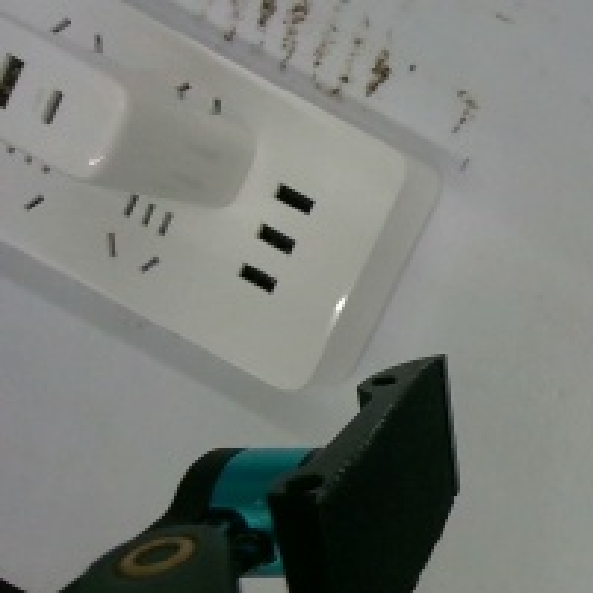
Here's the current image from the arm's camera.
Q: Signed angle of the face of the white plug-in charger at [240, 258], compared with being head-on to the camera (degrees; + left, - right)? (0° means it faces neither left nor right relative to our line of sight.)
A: 34
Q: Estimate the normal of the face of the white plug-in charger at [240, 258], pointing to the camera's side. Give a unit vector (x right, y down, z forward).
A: (-0.51, -0.01, -0.86)
